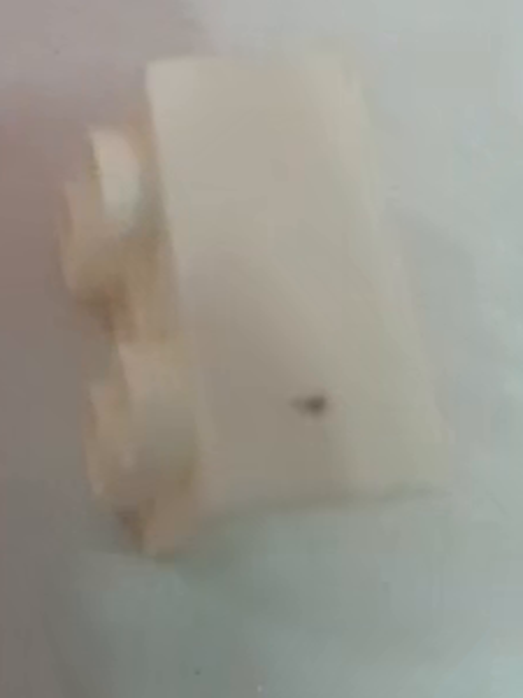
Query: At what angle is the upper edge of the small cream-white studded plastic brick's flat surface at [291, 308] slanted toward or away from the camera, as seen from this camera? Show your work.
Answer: Normal (right, down, forward): (0.25, -0.18, -0.95)
Result: away by 12°
